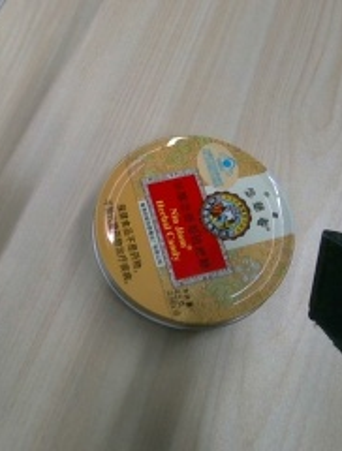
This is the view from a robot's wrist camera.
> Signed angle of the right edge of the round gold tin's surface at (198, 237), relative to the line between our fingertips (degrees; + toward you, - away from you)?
0
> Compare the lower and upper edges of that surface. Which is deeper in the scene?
upper
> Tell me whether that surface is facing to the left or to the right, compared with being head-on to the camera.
right
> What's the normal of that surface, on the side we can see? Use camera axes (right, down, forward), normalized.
(0.13, -0.34, -0.93)
